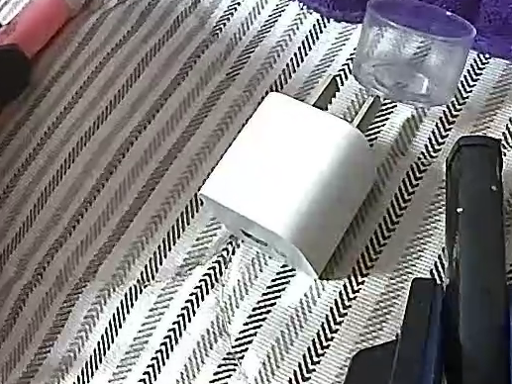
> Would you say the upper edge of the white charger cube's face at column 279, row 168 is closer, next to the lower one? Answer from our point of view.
no
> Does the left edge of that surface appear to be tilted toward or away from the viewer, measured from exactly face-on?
away from the viewer
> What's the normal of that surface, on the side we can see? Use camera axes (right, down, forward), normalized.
[-0.33, -0.44, -0.83]
